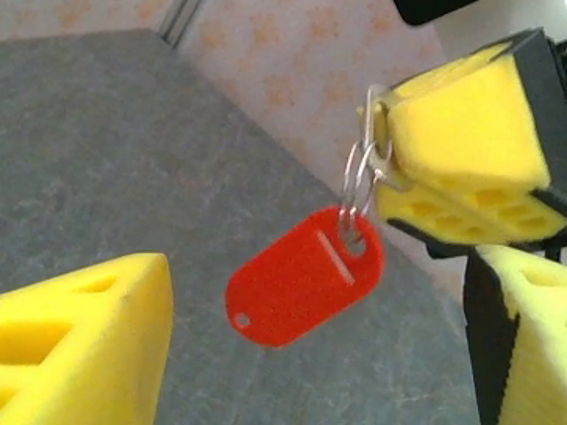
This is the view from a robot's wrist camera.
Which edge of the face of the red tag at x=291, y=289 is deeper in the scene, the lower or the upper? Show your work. Normal (right, down, forward): (-0.23, 0.29, -0.93)
Result: the lower edge
